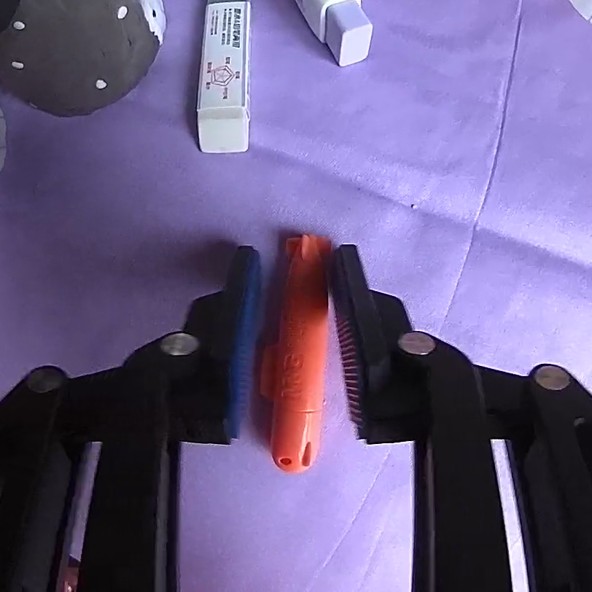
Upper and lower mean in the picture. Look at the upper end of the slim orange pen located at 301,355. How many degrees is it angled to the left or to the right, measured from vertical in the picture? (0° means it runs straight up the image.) right by 6 degrees
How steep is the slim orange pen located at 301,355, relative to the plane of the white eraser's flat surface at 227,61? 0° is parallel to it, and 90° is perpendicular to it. 2 degrees
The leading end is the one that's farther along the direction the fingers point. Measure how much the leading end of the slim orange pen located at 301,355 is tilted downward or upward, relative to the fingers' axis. up by 49 degrees
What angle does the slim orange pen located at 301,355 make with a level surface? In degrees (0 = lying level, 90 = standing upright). 3 degrees
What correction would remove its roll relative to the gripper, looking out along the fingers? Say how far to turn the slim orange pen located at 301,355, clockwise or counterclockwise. turn it CCW by 7 degrees
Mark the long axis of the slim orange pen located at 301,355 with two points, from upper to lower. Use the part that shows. 312,235 and 288,472
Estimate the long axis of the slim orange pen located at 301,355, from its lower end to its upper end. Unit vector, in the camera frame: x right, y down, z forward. (0.10, -0.99, 0.11)
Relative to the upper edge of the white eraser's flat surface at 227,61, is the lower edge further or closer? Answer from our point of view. closer
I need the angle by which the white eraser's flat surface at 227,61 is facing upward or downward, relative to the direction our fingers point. up by 39 degrees
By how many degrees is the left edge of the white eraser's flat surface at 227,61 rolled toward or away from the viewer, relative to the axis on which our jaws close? away by 4 degrees
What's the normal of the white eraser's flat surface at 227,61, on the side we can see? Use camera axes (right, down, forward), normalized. (-0.06, -0.07, -1.00)
